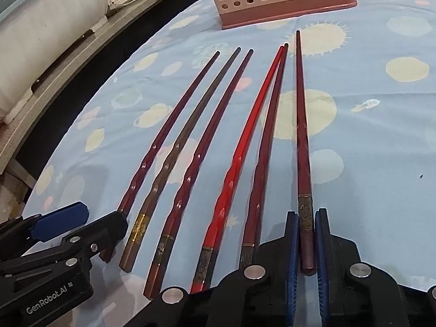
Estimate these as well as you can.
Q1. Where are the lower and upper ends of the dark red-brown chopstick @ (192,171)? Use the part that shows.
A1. (149,298) and (252,49)

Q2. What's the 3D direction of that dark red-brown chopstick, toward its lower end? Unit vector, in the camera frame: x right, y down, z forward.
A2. x=-0.31, y=0.80, z=-0.51

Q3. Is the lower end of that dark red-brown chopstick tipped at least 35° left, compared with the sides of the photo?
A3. no

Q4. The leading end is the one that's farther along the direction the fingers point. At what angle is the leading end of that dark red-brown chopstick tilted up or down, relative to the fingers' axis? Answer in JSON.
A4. {"direction": "up", "degrees": 37}

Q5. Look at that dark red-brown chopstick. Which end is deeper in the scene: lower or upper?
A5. upper

